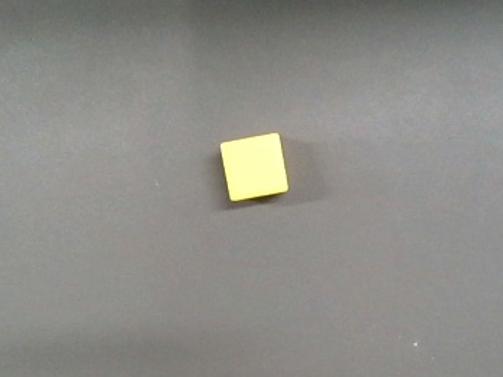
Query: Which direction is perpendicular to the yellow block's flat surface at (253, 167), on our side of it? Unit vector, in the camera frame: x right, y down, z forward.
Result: (0.01, 0.01, -1.00)
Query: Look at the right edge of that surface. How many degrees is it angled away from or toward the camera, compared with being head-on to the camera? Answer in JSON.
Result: {"direction": "away", "degrees": 1}
